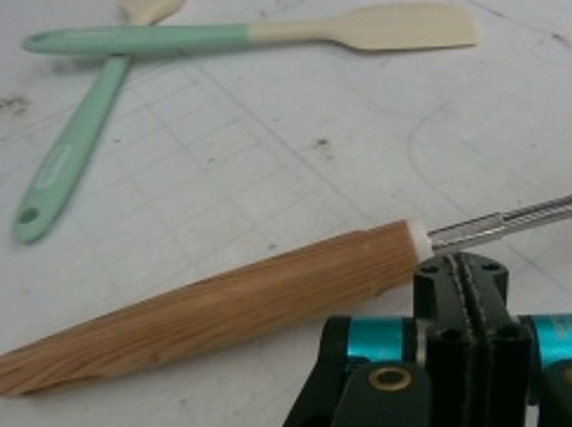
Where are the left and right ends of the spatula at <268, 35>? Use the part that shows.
<21, 40> and <475, 31>
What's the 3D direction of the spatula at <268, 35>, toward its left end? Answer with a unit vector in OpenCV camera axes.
[-0.98, 0.05, 0.18]
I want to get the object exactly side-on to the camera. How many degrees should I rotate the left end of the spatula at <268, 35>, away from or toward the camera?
Turn it toward the camera by 12°
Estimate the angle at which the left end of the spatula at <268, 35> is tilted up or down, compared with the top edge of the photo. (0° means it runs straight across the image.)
Down by 1°
